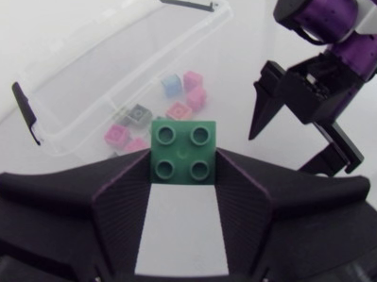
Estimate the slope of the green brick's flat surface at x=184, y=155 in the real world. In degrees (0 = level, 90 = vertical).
33°

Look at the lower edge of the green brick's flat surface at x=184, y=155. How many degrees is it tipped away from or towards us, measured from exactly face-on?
away by 5°

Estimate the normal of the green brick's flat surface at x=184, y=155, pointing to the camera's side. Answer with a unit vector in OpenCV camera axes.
(0.01, 0.03, -1.00)

